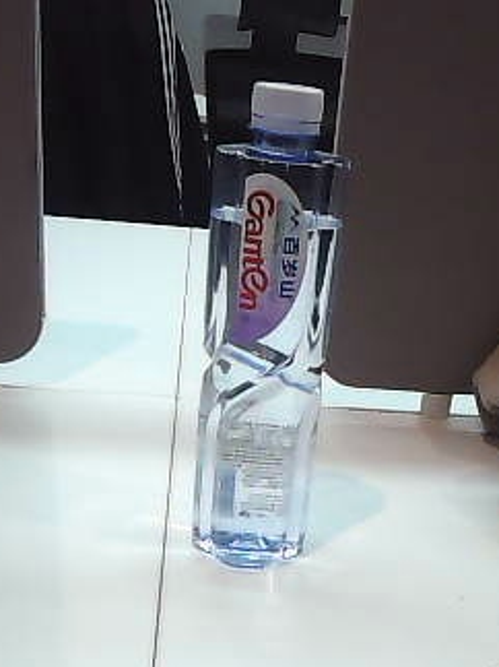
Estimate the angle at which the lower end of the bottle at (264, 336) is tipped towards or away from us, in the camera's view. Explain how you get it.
Ends: lower (248, 567); upper (281, 83)
Axis, upper to lower (right, down, forward): x=-0.06, y=0.96, z=0.27
Result: 17 degrees away from us

